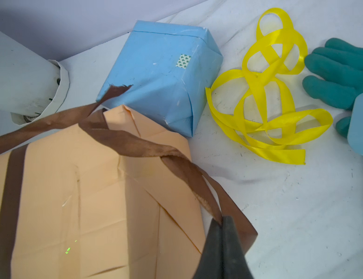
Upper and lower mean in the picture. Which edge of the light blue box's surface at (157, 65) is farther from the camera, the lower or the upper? Upper.
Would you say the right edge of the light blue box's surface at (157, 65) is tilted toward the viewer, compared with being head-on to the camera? Yes.
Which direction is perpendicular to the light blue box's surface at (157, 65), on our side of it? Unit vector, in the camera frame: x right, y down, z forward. (-0.47, -0.25, -0.85)
